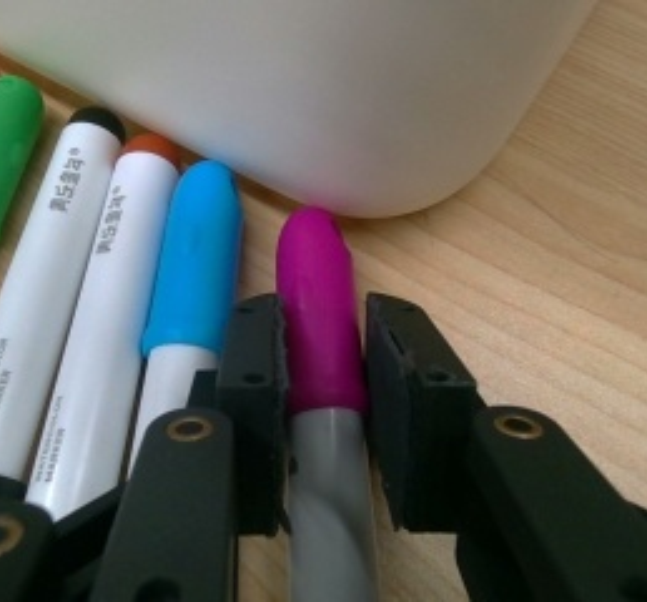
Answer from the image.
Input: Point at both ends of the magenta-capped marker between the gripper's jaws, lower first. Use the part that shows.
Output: (x=332, y=413) and (x=306, y=208)
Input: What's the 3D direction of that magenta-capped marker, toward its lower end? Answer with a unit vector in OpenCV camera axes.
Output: x=0.11, y=0.80, z=-0.59
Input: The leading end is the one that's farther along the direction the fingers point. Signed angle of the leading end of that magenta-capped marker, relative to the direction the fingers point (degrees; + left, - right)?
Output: 4
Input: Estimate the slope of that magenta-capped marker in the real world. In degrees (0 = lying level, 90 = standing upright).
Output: 8°
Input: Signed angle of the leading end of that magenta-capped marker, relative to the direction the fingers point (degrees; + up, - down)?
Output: 35
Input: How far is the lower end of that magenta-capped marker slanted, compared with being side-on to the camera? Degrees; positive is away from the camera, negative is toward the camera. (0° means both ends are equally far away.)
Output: -37
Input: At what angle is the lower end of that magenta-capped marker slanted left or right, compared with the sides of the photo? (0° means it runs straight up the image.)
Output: 7° right
